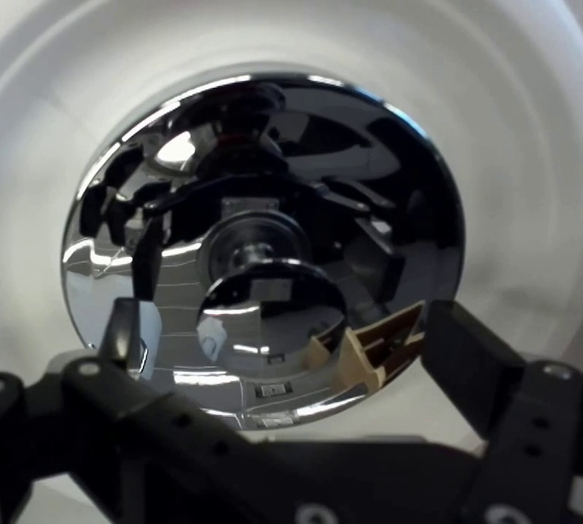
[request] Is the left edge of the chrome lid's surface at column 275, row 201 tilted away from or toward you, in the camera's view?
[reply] toward
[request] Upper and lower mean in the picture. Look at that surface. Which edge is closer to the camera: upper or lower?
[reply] upper
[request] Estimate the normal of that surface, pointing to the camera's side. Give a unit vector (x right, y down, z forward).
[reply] [0.18, 0.44, -0.88]
